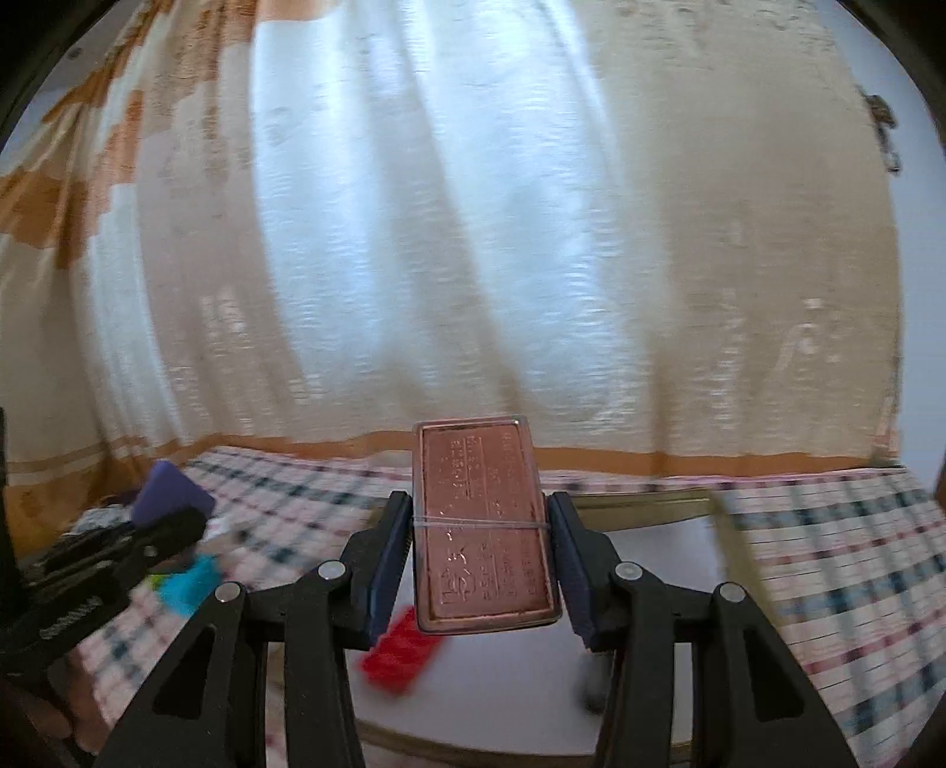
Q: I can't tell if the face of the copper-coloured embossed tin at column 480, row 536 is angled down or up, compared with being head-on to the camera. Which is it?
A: Up
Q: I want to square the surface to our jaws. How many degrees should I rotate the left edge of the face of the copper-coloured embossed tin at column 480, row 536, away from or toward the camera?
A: Turn it 1° toward the camera
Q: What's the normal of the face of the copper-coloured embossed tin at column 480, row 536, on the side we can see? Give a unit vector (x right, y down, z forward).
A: [-0.01, -0.67, -0.74]
